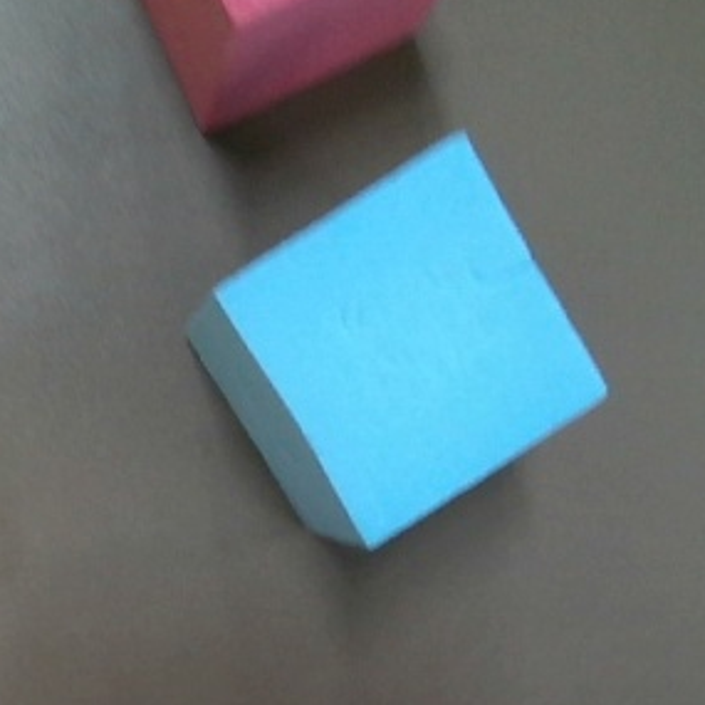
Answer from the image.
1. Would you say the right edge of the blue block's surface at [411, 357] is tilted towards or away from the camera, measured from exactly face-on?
away
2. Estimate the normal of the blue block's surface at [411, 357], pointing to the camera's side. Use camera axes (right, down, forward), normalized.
(0.25, -0.10, -0.96)
